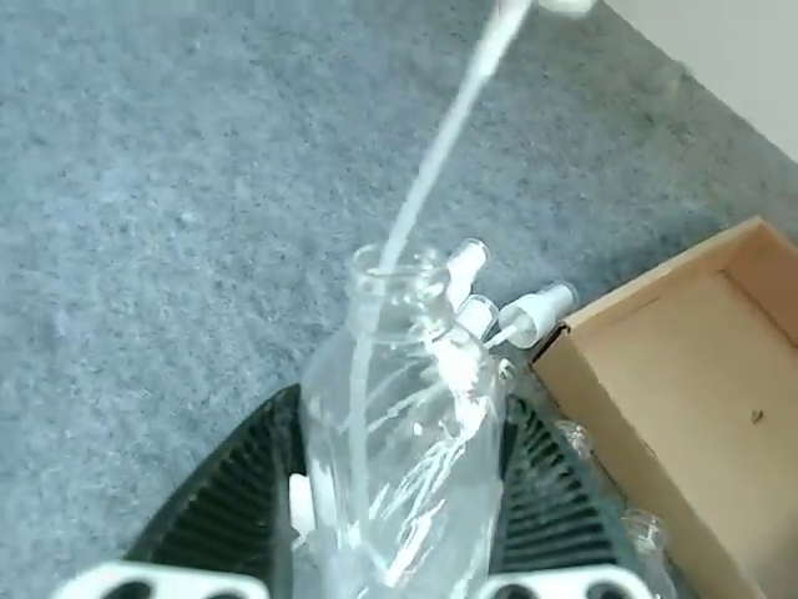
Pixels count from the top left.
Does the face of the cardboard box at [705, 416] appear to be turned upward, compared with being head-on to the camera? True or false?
true
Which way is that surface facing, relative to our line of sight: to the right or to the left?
right
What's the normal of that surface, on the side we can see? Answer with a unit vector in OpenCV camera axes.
(0.16, -0.50, -0.85)
